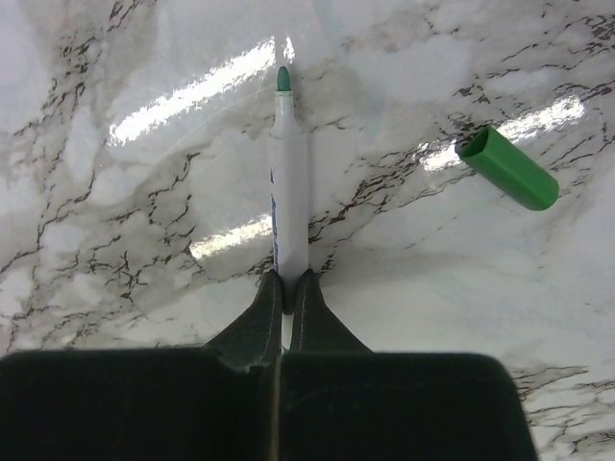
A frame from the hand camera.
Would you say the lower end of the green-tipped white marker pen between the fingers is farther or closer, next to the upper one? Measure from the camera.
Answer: Farther.
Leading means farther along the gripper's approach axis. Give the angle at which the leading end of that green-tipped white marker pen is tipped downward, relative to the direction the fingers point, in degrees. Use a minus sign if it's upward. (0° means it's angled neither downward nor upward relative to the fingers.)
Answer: -67
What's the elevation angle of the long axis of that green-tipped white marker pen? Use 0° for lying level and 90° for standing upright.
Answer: 2 degrees.
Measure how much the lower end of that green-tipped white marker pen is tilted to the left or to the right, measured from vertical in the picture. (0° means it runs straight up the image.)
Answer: 3 degrees right.
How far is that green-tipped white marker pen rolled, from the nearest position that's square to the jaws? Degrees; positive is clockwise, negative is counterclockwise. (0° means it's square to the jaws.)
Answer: -1
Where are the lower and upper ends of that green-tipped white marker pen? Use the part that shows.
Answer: (294, 312) and (283, 66)
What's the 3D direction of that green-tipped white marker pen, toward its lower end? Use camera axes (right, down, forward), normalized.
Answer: x=0.02, y=0.90, z=0.44
